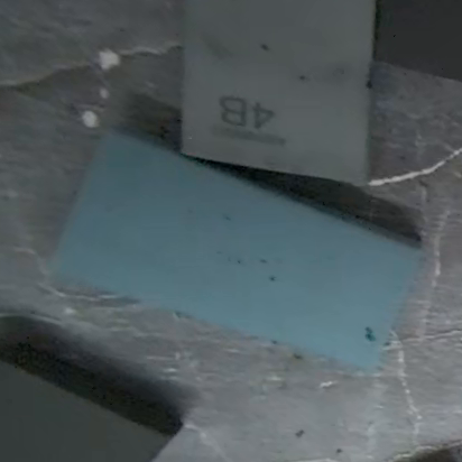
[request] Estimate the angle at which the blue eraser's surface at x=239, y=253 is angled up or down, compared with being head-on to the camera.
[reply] Down by 10°.
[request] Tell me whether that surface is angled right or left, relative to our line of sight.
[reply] Left.
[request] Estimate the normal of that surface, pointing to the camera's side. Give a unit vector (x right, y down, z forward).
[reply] [-0.21, 0.15, -0.97]
